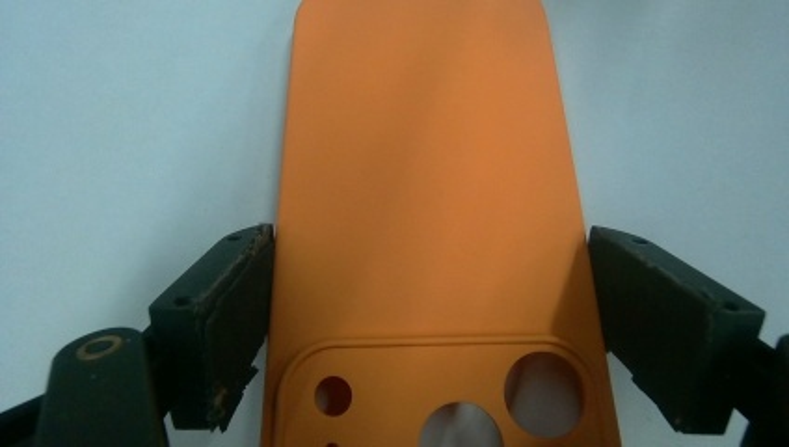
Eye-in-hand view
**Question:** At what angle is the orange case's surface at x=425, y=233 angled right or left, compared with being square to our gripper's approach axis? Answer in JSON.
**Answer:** {"direction": "none", "degrees": 0}

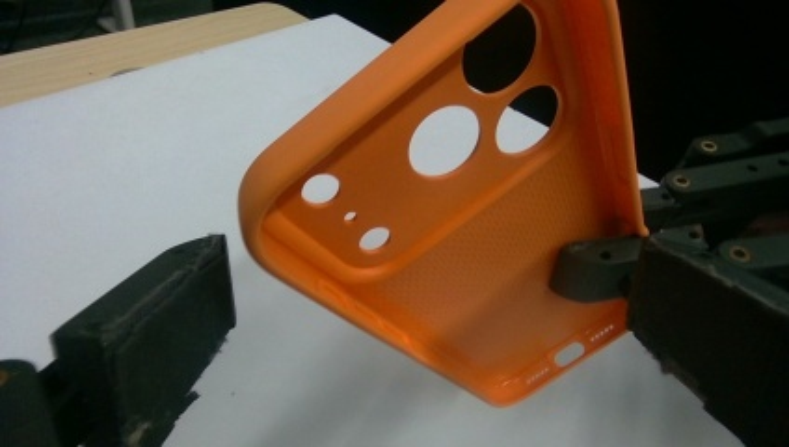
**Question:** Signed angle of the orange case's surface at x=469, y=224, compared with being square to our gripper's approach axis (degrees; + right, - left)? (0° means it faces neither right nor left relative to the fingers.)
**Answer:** 23

